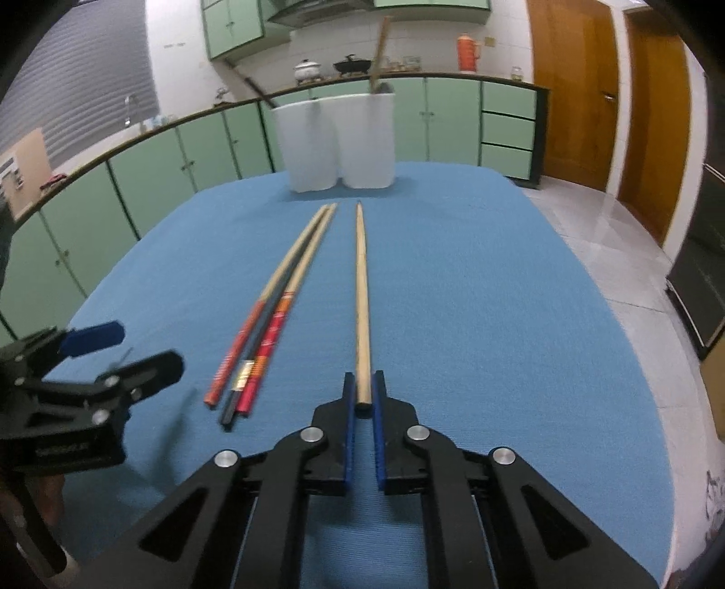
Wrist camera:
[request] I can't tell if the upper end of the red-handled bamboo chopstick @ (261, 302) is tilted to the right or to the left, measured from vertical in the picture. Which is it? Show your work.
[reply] Ends: upper (325, 204); lower (207, 405)
Result: Right.
